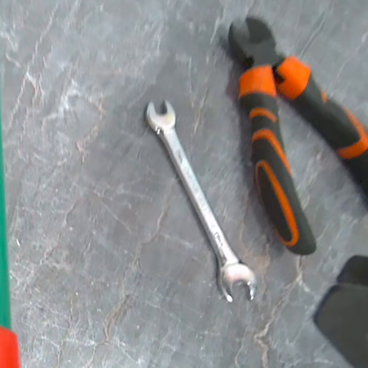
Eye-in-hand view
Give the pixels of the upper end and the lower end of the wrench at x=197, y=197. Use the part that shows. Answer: x=152, y=101 and x=247, y=301
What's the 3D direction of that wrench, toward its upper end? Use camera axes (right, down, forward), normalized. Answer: [-0.42, -0.91, -0.02]
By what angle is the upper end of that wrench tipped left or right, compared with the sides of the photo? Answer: left by 26 degrees
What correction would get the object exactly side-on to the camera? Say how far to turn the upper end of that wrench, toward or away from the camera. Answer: turn it away from the camera by 3 degrees
